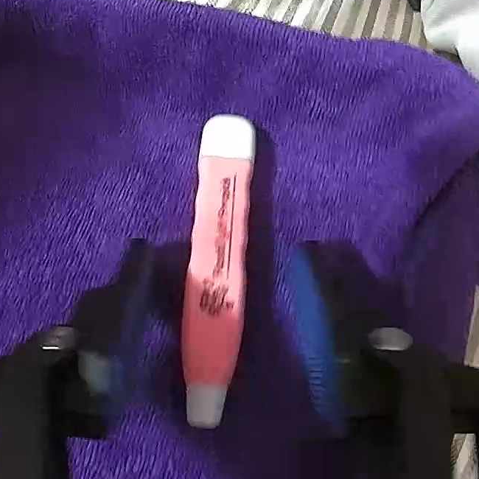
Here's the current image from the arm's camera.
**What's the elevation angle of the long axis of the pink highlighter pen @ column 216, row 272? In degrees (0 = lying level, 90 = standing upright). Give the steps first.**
Ends: lower column 205, row 428; upper column 228, row 114
Axis, upper to lower (right, down, forward): (-0.06, 0.97, -0.23)
Up: (0.05, -0.25, -0.97)
Result: 1°

